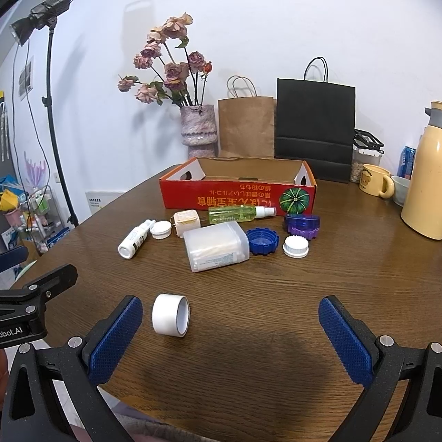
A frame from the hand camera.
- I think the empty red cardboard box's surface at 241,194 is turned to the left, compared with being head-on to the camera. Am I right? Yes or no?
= Yes.
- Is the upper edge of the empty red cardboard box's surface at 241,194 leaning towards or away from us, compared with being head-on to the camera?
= Towards.
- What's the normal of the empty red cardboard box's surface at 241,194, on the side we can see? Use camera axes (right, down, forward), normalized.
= [-0.25, 0.53, -0.81]
